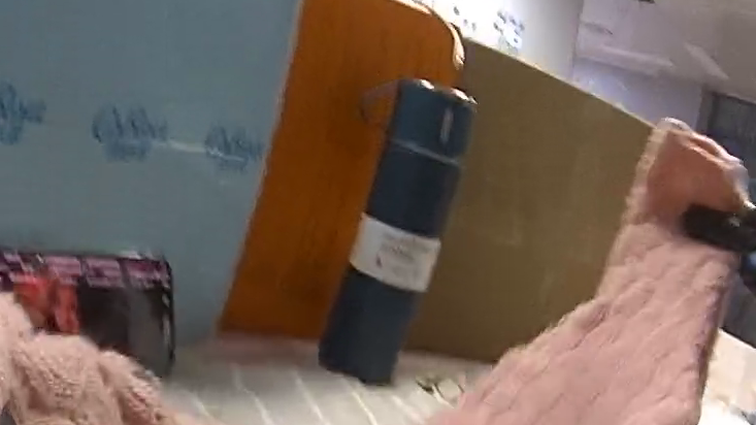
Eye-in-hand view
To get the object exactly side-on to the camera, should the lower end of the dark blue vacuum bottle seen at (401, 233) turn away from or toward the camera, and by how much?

turn it 6 degrees toward the camera

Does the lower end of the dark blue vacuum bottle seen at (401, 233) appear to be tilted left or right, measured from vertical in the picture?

left

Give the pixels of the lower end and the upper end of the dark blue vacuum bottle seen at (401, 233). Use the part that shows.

(349, 376) and (441, 86)

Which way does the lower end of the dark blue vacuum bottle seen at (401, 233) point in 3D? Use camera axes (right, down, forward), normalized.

(-0.31, 0.95, 0.09)

